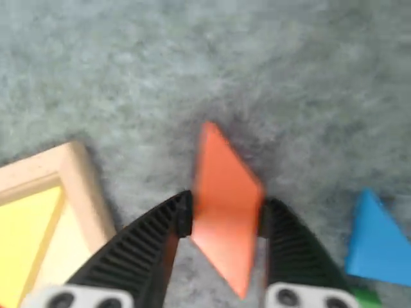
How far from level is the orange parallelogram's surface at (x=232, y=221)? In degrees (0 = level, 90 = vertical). 2 degrees
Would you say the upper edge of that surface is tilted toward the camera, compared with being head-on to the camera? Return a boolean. true
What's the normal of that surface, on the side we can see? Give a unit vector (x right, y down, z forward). x=-0.15, y=0.12, z=-0.98
